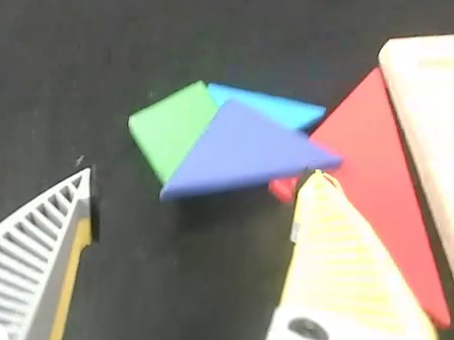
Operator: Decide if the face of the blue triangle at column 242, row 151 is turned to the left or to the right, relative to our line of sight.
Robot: to the right
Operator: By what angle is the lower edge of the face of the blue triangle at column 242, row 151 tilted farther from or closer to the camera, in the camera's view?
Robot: closer to the camera by 25 degrees
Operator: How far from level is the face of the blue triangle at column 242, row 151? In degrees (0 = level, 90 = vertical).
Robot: 2 degrees
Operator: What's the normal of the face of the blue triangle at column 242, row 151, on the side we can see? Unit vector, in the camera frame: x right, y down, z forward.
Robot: [0.13, -0.38, -0.91]
